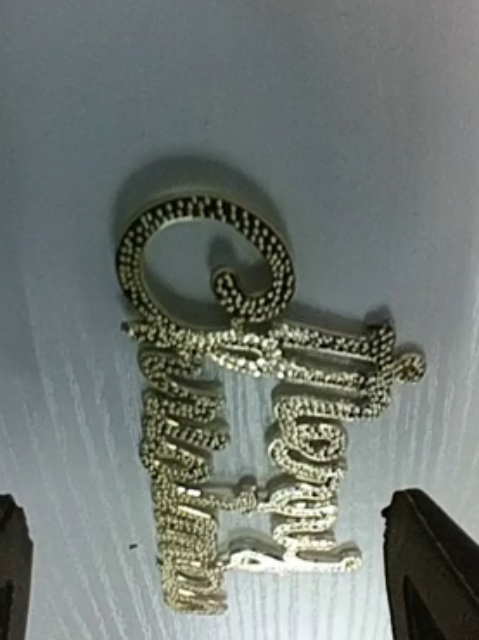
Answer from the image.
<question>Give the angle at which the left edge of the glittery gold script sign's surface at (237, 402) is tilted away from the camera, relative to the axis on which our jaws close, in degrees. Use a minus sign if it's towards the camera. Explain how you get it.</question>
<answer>Normal (right, down, forward): x=0.01, y=0.45, z=-0.89
Line between the fingertips: x=1.00, y=-0.02, z=0.05
Result: 2</answer>
